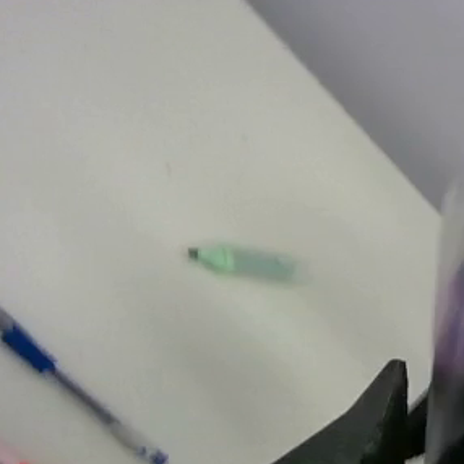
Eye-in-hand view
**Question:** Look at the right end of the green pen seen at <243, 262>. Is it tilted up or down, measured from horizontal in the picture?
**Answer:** Down

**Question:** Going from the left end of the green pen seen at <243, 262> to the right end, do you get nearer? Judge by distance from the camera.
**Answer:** No

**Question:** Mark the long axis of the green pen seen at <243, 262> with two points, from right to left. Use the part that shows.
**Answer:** <296, 271> and <188, 252>

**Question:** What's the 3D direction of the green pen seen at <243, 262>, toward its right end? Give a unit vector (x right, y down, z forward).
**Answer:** (0.86, 0.17, 0.48)

